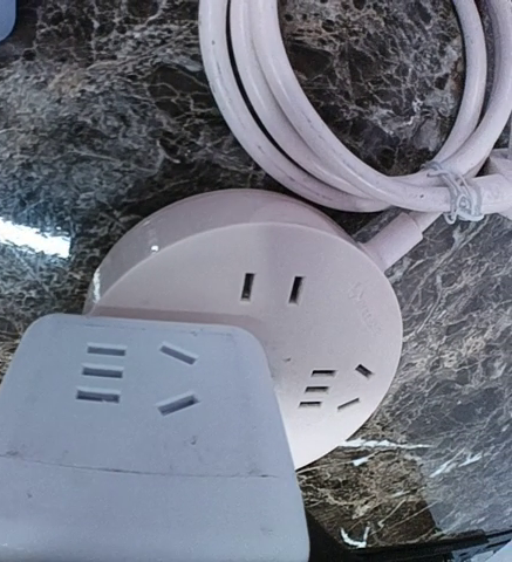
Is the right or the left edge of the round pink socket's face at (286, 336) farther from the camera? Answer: the right edge
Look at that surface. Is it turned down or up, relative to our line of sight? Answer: down
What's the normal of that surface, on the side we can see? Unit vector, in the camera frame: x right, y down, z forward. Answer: x=0.22, y=0.45, z=-0.86
